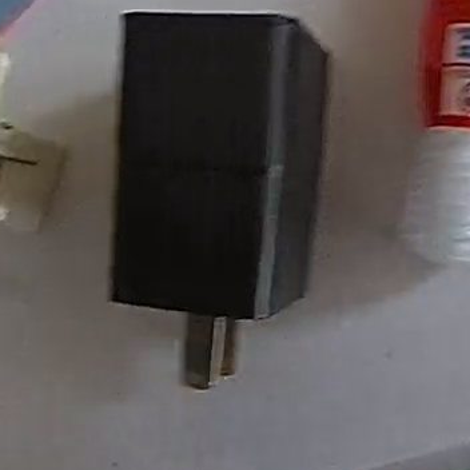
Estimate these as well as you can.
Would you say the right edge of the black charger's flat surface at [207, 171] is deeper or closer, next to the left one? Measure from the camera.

Closer.

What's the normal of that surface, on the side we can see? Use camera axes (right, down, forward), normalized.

[-0.22, 0.13, -0.97]

